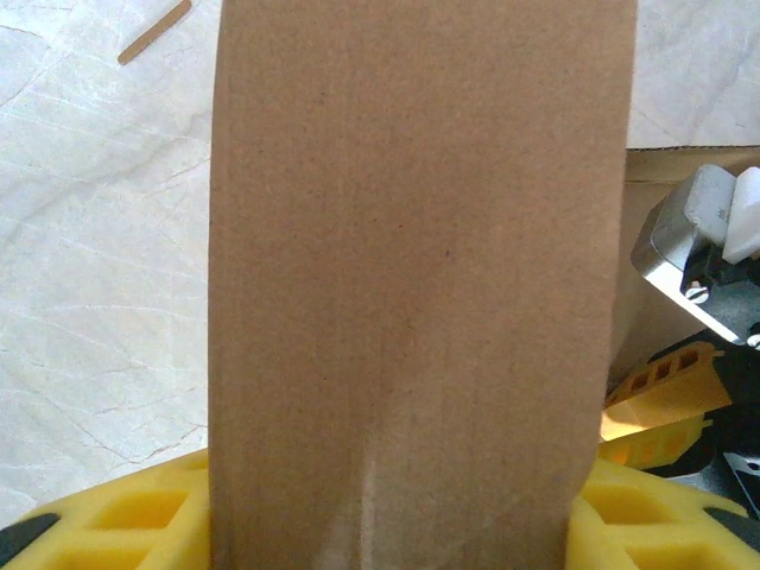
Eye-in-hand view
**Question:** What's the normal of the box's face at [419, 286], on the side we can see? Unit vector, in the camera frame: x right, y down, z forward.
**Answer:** [-0.04, 0.10, -0.99]

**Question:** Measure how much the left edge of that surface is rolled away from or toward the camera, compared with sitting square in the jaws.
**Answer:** 3 degrees away from the camera

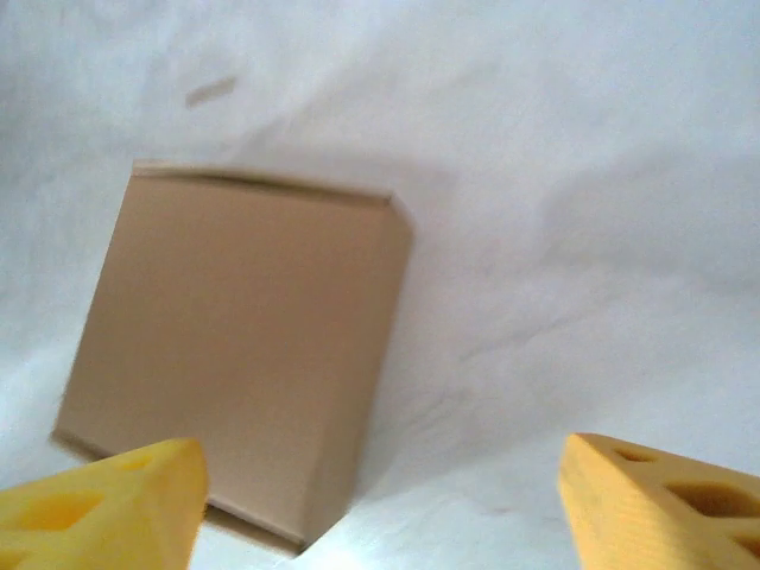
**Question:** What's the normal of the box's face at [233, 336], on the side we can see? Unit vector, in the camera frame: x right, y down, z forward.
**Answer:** [-0.30, -0.20, -0.93]

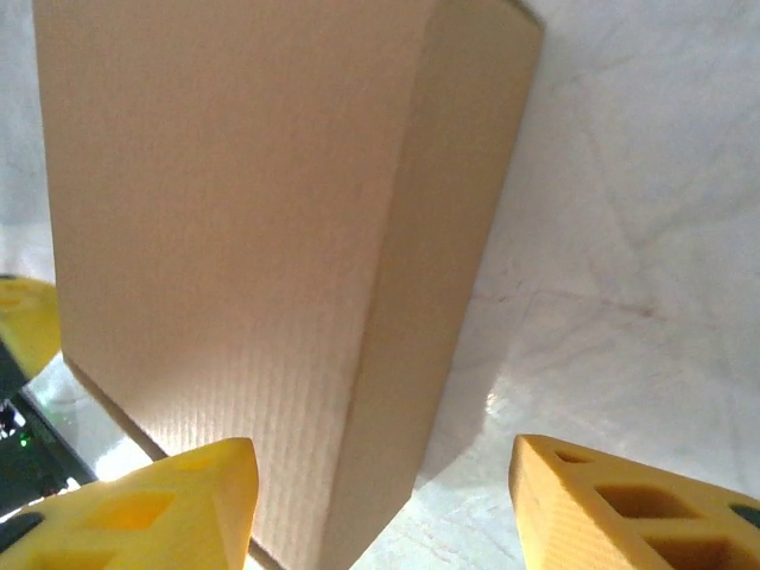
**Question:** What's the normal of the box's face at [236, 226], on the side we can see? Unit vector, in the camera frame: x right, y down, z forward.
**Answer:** [-0.57, 0.21, -0.79]

